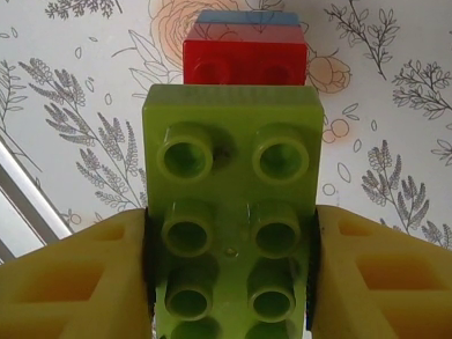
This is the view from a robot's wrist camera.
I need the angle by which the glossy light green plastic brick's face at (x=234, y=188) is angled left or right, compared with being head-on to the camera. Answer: left by 1 deg
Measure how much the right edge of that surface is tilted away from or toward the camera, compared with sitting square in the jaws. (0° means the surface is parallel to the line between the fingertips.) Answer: toward the camera by 2 deg
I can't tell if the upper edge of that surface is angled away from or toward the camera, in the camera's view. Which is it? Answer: toward the camera
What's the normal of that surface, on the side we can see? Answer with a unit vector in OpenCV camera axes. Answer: x=-0.02, y=0.43, z=-0.90
